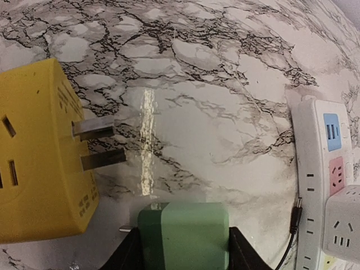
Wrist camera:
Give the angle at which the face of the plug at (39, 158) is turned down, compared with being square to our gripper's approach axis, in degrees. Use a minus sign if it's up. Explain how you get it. Normal (right, down, forward): (0.31, -0.13, -0.94)
Fingers: (0.02, -0.40, 0.92)
Result: -31
